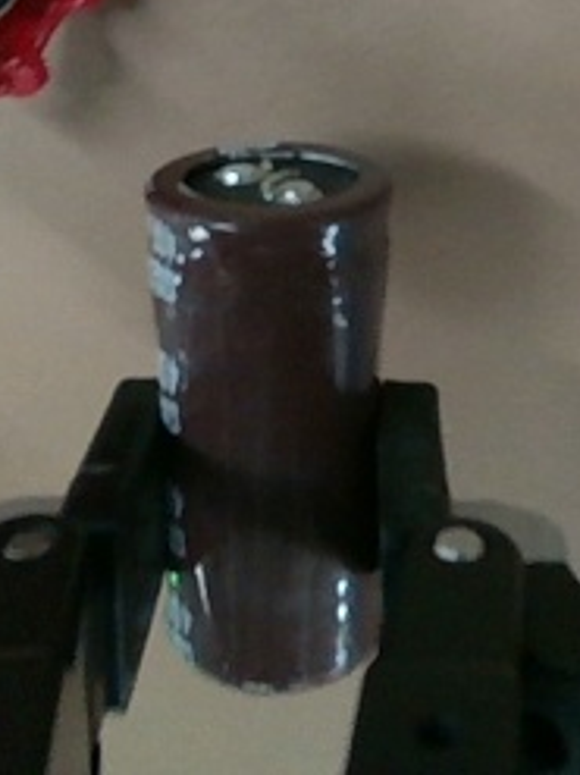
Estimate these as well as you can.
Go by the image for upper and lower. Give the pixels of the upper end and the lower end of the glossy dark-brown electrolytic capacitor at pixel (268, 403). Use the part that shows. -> (254, 147) and (285, 689)
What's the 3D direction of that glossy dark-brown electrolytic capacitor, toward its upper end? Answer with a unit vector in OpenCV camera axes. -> [-0.06, -0.89, -0.45]
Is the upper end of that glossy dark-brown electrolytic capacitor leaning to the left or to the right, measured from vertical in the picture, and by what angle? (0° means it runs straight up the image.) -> 3° to the left
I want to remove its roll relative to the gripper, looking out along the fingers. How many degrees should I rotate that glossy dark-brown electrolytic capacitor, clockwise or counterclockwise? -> turn it 1° clockwise
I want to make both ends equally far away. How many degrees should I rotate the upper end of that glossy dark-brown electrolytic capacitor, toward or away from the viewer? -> turn it 29° away from the viewer
